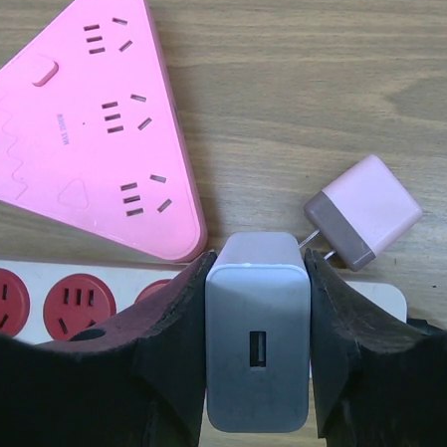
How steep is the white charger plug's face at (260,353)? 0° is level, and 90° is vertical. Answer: 2 deg.
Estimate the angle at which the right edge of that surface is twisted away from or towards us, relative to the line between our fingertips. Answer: Towards by 1 deg.
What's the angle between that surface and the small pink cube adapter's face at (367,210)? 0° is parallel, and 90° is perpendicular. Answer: 2 deg.
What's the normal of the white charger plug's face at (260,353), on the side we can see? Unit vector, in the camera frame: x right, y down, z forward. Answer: (-0.16, -0.03, -0.99)
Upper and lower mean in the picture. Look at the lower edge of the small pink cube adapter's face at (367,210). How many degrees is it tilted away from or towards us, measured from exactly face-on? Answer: Towards by 6 deg.
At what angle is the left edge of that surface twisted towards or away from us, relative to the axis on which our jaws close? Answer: Away by 1 deg.
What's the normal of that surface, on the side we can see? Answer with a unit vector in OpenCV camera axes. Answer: (-0.16, -0.07, -0.98)
